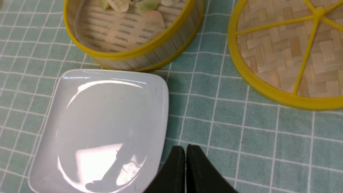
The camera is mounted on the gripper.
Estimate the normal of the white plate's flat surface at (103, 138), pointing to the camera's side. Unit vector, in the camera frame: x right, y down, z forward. x=-0.29, y=-0.30, z=-0.91
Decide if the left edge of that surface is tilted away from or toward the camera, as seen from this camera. away
